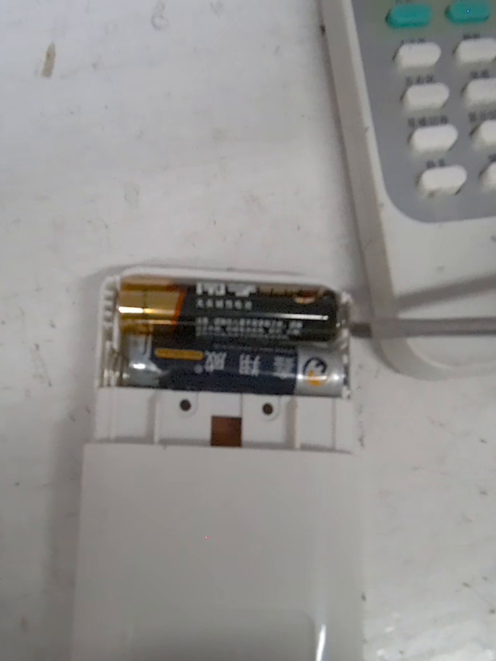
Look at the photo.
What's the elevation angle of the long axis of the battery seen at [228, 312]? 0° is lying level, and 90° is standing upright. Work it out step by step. Ends: left [117, 308]; right [341, 315]
Axis, right to left (right, down, forward): x=-0.99, y=-0.03, z=-0.14
Up: x=0.12, y=-0.29, z=-0.95
Result: 2°
